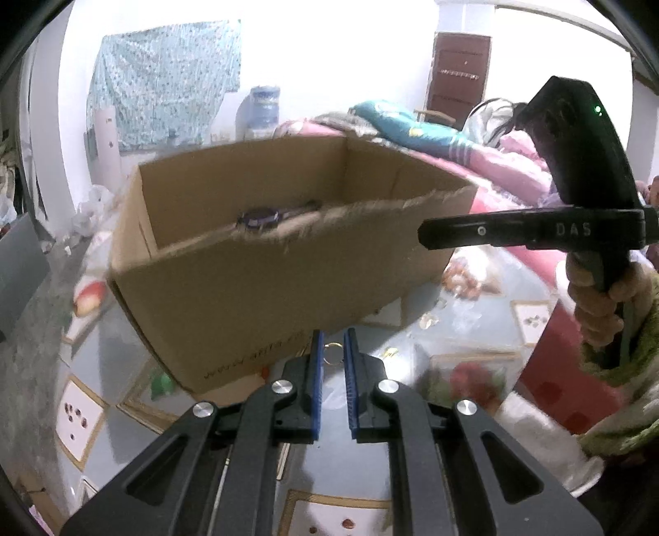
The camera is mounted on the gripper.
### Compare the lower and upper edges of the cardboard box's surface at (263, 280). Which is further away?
lower

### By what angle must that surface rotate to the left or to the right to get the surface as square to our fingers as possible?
turn it 38 degrees left

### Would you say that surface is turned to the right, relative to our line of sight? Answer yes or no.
yes

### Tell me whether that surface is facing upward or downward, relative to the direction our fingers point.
down

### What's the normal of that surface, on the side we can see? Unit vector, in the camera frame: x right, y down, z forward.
x=0.56, y=0.57, z=-0.60

